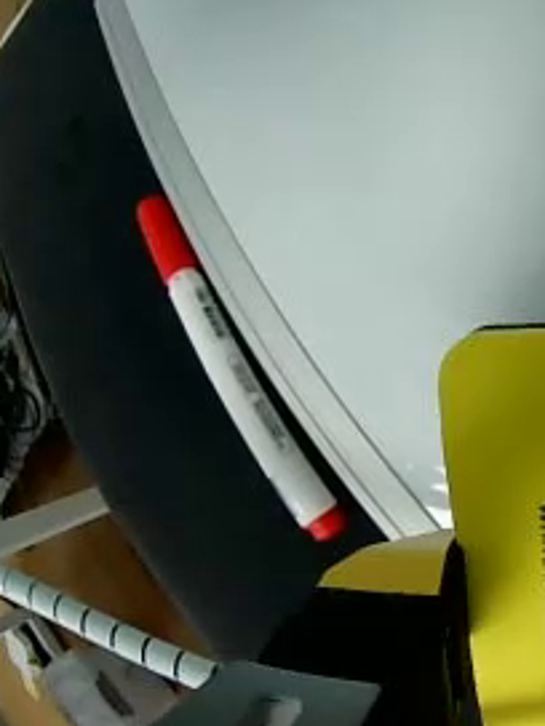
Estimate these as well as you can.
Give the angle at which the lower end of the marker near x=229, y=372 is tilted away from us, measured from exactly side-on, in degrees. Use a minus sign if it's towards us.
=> -17
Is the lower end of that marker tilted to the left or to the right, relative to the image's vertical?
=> Right
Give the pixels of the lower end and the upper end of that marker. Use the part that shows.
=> x=335, y=535 and x=148, y=197
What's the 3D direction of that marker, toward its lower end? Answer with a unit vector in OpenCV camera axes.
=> x=0.51, y=0.83, z=-0.24
